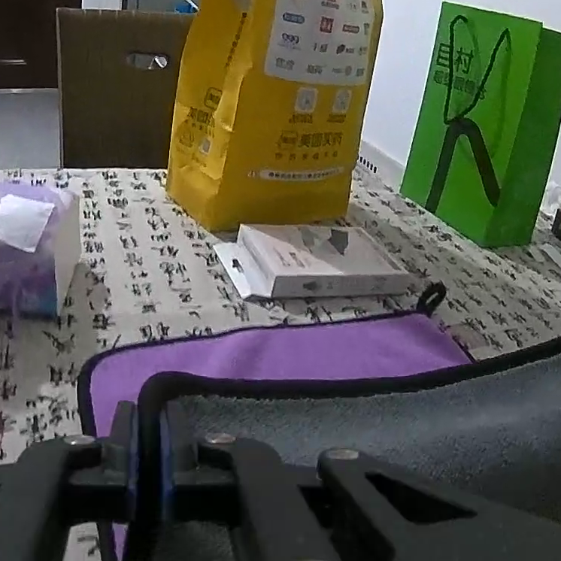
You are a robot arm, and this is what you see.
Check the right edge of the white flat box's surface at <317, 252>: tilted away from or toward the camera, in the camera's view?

Away from the camera

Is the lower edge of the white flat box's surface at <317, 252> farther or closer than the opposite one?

Closer

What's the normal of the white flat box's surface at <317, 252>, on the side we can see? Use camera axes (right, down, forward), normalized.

x=0.19, y=-0.86, z=-0.48

